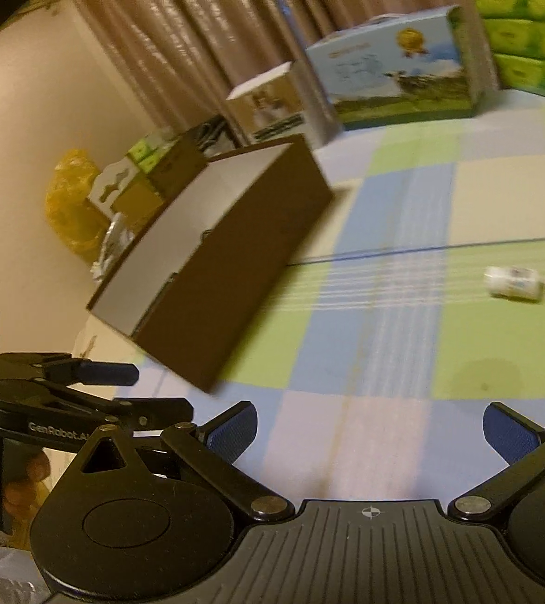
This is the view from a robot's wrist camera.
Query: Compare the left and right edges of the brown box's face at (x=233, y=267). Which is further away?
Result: right
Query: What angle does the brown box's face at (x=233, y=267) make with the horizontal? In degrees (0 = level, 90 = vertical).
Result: 89 degrees
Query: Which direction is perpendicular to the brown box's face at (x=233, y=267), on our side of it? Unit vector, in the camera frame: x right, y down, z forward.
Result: [0.69, 0.15, -0.71]
